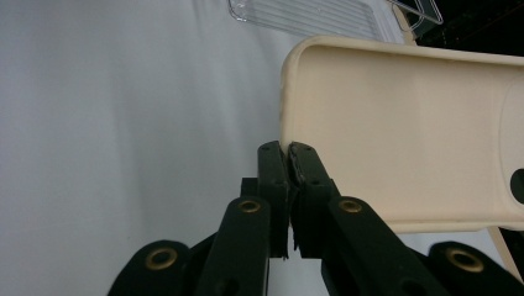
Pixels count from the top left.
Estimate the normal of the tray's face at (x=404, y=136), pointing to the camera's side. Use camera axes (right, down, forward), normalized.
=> [0.18, 0.07, -0.98]
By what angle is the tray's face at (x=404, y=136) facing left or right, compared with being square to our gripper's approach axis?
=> right by 10°
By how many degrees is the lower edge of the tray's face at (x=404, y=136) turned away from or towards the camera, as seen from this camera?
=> away by 2°
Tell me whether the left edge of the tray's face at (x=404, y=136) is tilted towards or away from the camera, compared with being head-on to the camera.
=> towards
